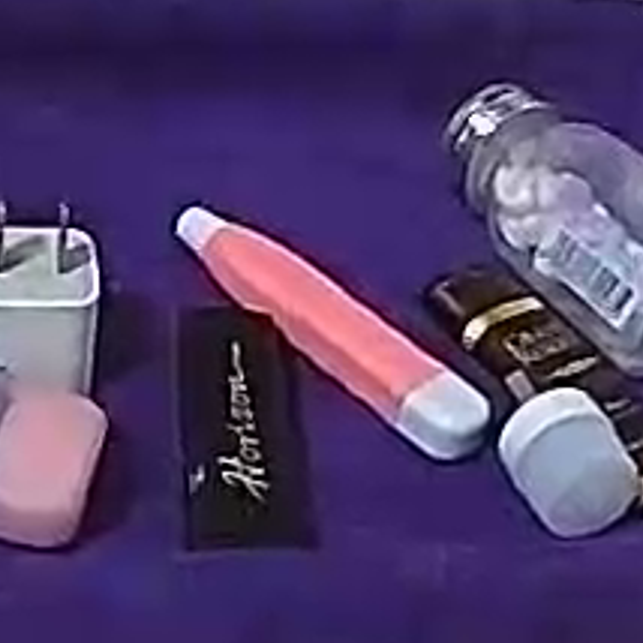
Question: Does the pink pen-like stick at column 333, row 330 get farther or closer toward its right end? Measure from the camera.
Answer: closer

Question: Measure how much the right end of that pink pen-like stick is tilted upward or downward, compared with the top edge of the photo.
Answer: 38 degrees down

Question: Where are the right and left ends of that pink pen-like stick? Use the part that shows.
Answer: column 482, row 448 and column 182, row 214

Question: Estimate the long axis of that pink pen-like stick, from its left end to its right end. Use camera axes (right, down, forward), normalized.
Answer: (0.69, 0.54, -0.48)

